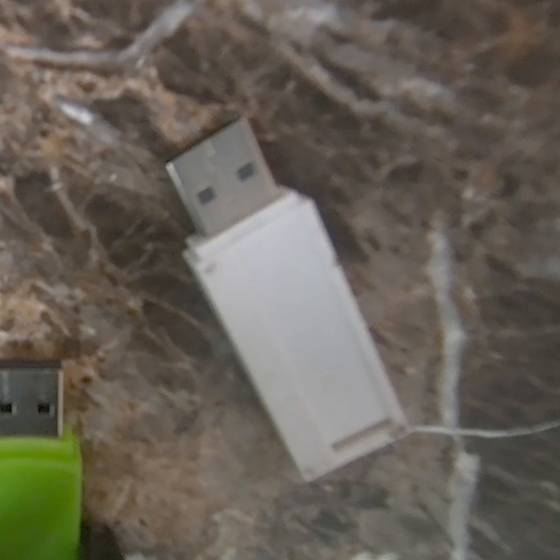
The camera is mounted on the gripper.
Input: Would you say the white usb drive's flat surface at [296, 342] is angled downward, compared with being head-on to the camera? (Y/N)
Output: Y
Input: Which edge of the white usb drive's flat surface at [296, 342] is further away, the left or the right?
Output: the right edge
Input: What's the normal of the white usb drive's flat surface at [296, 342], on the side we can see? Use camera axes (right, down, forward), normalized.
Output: (0.38, 0.31, -0.87)
